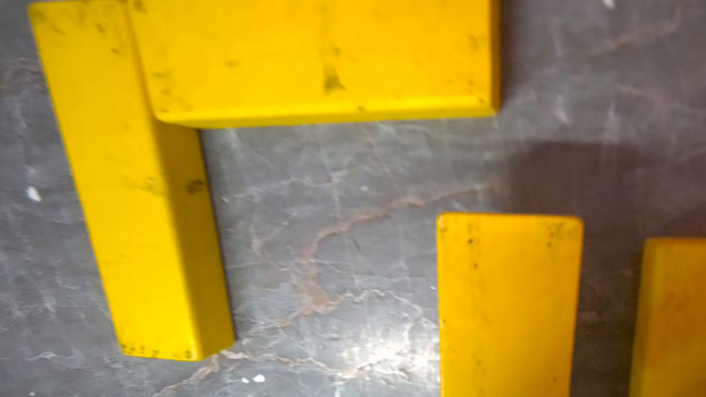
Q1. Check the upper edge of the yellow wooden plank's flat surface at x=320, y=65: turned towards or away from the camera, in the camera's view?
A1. Away.

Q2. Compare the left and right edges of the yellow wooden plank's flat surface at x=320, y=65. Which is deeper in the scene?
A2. Left.

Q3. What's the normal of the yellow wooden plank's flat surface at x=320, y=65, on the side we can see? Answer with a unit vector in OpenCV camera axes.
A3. x=-0.50, y=-0.08, z=-0.86

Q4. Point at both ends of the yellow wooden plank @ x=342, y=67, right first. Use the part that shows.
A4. x=499, y=63 and x=137, y=73

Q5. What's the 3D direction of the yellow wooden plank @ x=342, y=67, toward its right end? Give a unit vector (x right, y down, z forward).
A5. x=0.86, y=-0.02, z=-0.50

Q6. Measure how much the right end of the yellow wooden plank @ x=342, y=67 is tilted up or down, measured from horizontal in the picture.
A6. Up by 2 degrees.

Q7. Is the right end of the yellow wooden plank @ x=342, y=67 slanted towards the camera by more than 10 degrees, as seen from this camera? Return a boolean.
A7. True

